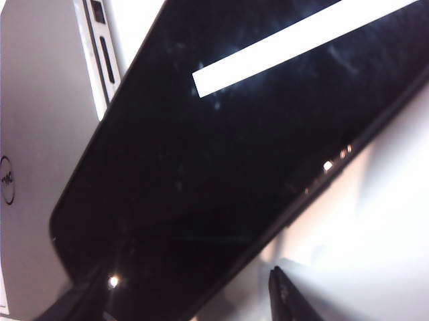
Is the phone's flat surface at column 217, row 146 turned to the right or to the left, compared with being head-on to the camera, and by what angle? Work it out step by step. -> Normal (right, down, forward): [-0.52, 0.04, -0.85]
Result: left by 31°
